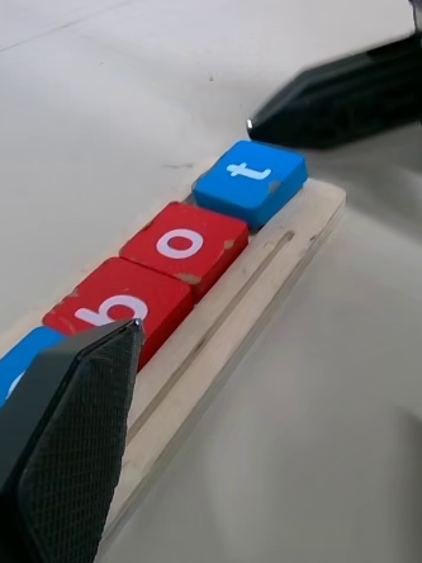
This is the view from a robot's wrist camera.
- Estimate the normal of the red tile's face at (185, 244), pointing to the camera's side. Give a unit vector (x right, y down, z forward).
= (-0.07, -0.68, -0.73)
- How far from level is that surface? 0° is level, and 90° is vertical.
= 3 degrees.
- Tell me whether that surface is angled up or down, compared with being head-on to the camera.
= Up.
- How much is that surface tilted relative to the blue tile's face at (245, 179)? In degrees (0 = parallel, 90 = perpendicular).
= 5 degrees.
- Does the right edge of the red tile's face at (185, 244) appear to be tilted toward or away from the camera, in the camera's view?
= Toward.
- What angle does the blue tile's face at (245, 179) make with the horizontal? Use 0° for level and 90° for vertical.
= 6 degrees.
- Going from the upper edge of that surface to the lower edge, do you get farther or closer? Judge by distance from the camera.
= Closer.
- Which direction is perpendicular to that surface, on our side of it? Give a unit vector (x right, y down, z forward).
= (-0.14, -0.65, -0.75)
